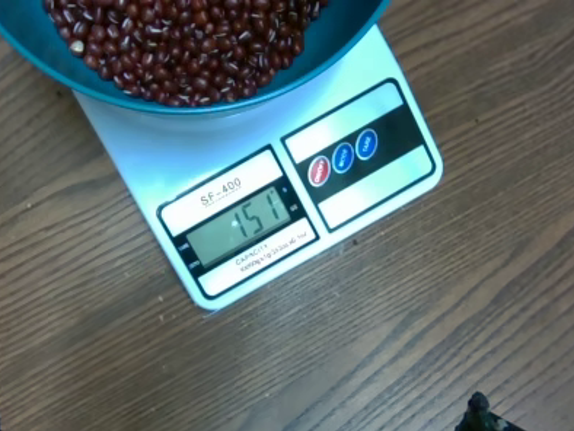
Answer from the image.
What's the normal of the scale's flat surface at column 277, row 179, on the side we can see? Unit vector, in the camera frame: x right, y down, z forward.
(0.19, 0.01, -0.98)
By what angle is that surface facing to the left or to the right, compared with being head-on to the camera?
right by 10 degrees
